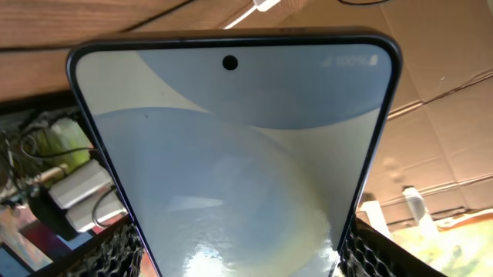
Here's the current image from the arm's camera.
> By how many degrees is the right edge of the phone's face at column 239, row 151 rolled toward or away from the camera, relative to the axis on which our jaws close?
Toward by 1 deg.
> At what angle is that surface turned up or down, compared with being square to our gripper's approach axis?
Down by 6 deg.
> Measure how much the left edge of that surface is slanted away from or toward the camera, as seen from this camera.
Away by 3 deg.
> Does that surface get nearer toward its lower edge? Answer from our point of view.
No.
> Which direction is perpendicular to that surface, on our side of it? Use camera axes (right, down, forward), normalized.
[-0.02, 0.53, -0.85]
